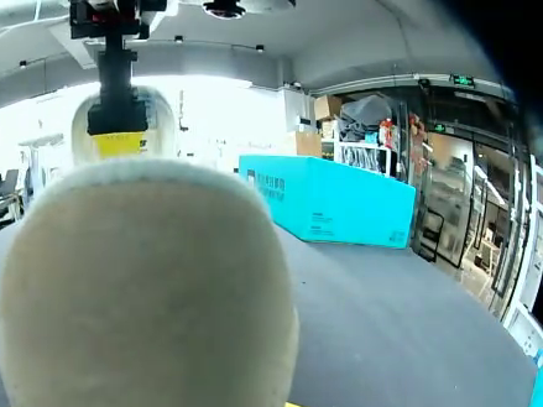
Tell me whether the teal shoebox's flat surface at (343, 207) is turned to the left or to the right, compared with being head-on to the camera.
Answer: right
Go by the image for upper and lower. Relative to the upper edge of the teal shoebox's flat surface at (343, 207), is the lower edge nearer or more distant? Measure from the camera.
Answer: more distant
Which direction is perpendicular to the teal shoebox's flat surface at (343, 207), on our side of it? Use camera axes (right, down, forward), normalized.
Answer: x=0.40, y=0.19, z=-0.90
